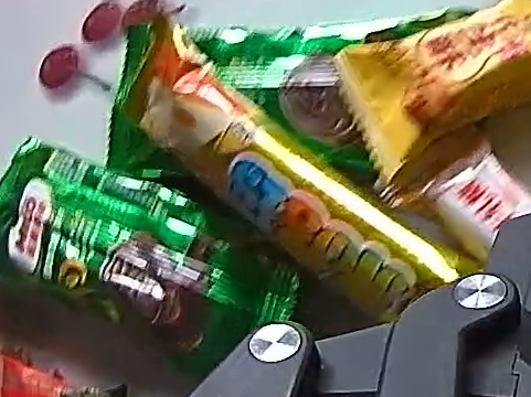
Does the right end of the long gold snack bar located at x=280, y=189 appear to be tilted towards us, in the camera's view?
Yes

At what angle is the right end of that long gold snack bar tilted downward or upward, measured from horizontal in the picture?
Down by 39°

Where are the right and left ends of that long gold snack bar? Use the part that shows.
x=445, y=306 and x=130, y=53

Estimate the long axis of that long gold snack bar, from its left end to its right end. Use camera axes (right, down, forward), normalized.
x=0.73, y=0.56, z=-0.40

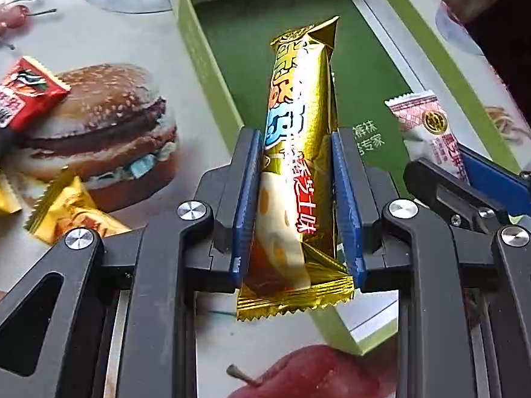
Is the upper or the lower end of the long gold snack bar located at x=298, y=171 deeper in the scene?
Upper

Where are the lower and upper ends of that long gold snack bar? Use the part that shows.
x=293, y=323 and x=302, y=15

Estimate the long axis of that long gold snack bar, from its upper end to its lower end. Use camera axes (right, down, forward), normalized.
x=-0.07, y=0.92, z=-0.38

